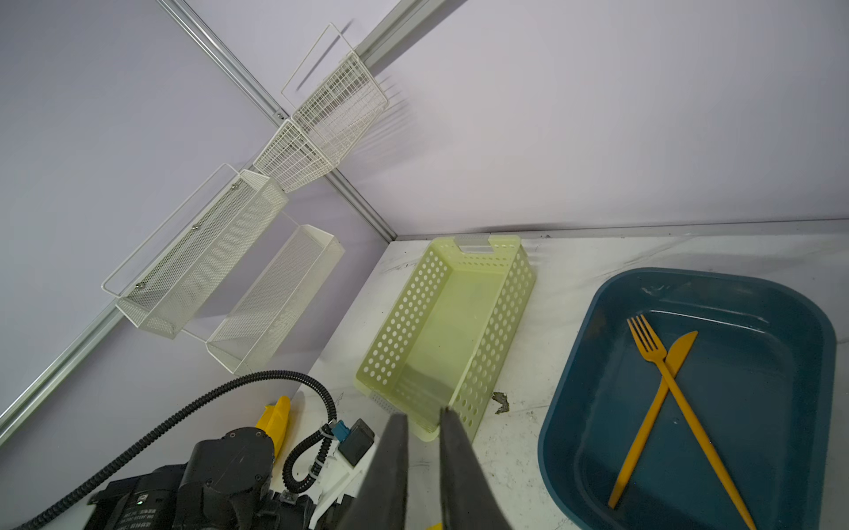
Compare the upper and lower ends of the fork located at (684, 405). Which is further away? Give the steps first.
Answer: Ends: lower (753, 529); upper (634, 316)
Axis, upper to lower (right, down, forward): [-0.04, 0.69, -0.72]
Result: the upper end
